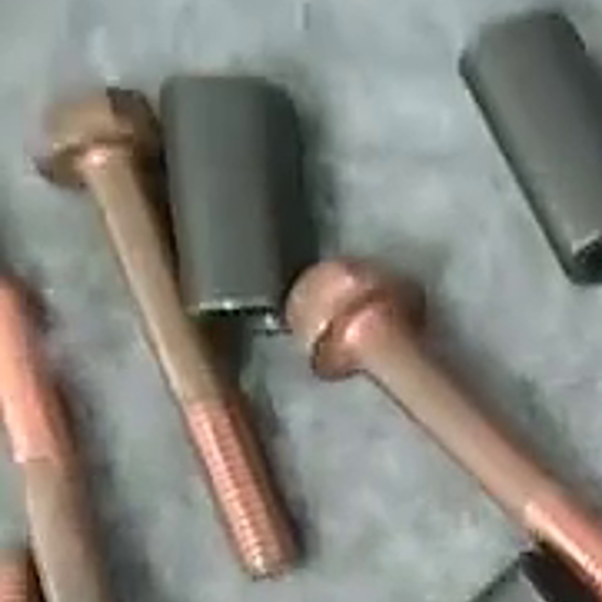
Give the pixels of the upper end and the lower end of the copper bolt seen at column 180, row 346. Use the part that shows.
column 76, row 95 and column 279, row 574
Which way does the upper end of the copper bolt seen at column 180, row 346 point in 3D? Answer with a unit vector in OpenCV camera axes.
[-0.31, -0.91, 0.28]
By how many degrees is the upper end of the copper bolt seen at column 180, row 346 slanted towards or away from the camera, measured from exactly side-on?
Away by 16 deg.
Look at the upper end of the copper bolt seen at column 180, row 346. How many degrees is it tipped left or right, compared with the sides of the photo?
Left by 23 deg.
